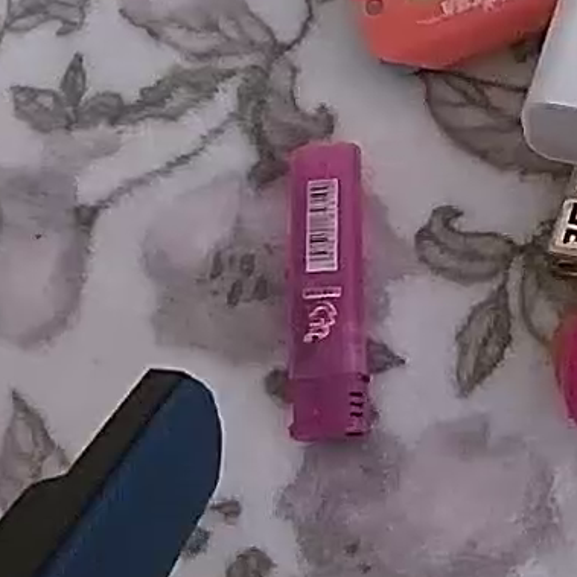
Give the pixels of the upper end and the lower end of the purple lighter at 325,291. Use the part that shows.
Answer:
322,142 and 334,440
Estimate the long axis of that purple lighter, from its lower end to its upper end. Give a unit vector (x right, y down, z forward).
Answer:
(-0.01, -0.94, 0.35)
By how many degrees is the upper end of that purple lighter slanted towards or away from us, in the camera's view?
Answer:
21° away from us
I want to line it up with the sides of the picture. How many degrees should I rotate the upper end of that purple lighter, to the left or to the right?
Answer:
turn it 2° to the right
